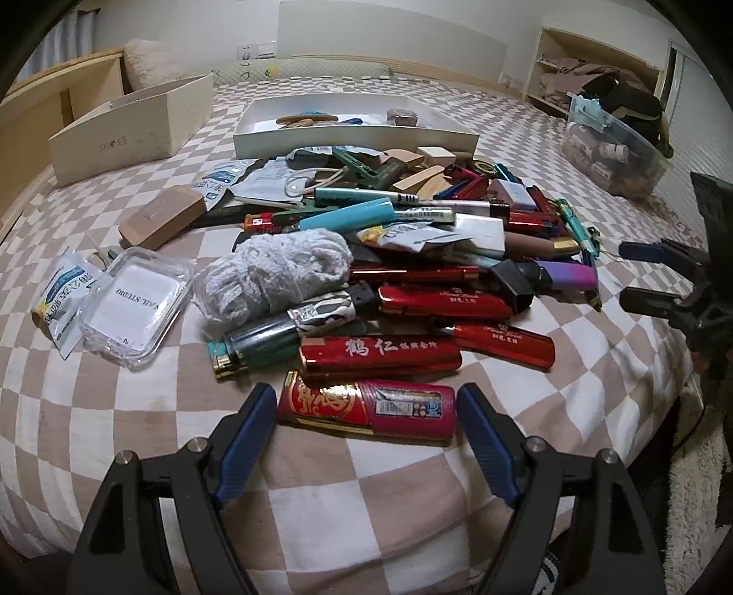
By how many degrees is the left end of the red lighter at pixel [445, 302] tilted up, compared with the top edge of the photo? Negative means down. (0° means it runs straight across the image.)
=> 5
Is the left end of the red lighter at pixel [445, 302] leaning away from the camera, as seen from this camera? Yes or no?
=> No.
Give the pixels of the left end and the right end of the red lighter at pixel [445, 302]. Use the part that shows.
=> [377, 297] and [512, 309]
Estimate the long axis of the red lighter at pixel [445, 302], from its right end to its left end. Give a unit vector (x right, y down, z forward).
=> [-0.99, -0.08, -0.09]
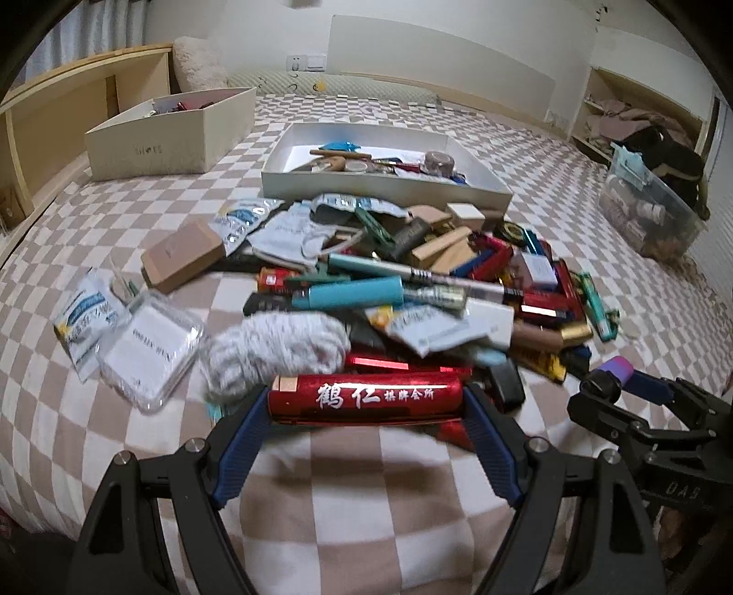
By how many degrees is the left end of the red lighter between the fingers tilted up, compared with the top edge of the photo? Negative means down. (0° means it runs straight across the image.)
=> 0
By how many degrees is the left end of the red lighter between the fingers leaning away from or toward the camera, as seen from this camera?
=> 0 degrees.
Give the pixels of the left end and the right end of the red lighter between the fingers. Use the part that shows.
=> [268, 396] and [462, 397]
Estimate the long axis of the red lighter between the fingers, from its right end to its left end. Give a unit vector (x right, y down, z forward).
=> [-1.00, 0.00, 0.00]
